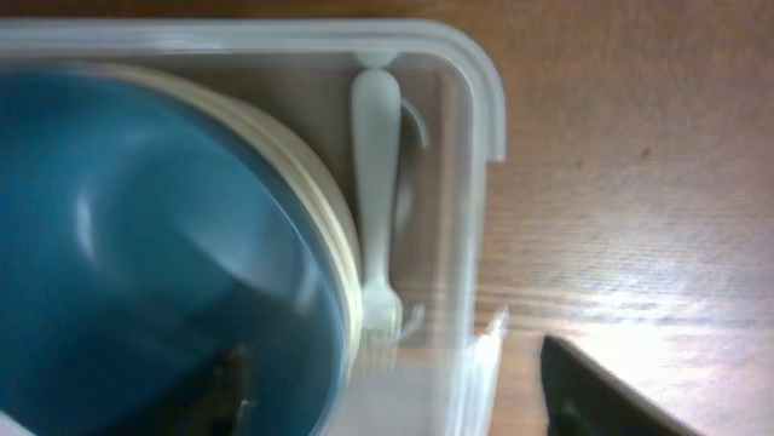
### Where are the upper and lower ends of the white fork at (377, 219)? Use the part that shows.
(372, 69) and (381, 370)

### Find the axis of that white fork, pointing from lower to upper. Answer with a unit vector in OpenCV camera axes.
(-0.02, -0.94, -0.33)

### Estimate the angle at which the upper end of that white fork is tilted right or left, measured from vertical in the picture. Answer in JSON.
{"direction": "left", "degrees": 2}

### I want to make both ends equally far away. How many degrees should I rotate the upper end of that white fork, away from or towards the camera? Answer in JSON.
{"turn": "away", "degrees": 23}

